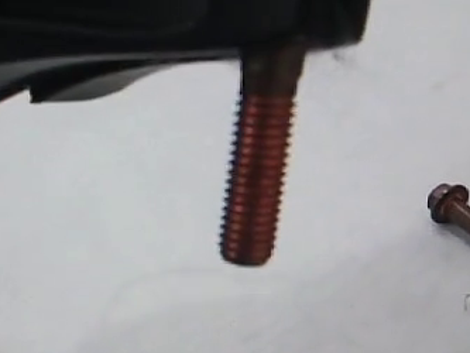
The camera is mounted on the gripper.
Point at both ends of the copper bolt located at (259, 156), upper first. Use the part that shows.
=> (274, 38) and (244, 265)
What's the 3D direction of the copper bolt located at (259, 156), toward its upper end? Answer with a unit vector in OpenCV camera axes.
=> [0.11, -0.96, -0.24]
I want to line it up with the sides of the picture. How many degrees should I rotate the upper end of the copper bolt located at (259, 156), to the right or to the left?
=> turn it 8 degrees left
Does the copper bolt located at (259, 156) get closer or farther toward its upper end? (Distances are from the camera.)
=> closer
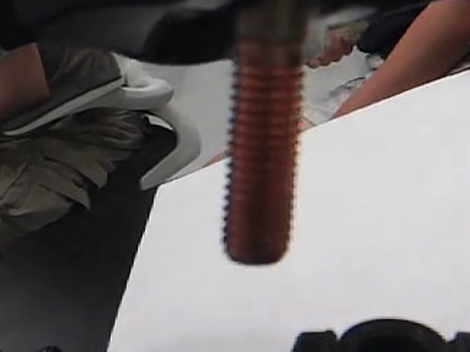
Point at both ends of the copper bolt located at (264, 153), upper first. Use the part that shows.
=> (277, 40) and (250, 265)
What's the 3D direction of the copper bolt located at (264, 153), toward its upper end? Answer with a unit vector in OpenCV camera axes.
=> [0.11, -0.95, -0.29]
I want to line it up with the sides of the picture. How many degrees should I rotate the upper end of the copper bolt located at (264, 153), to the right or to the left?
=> turn it 7 degrees left
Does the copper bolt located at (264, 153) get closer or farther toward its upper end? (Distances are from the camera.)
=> closer
